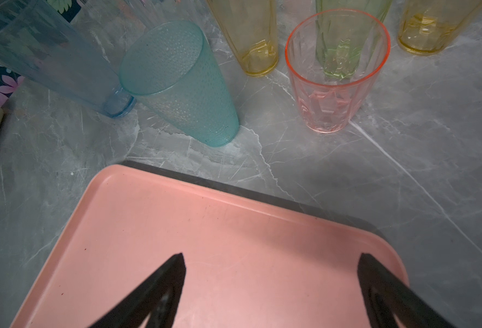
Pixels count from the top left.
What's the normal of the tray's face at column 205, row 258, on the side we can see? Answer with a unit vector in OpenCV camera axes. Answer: x=-0.33, y=-0.34, z=-0.88
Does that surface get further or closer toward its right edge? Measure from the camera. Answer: closer
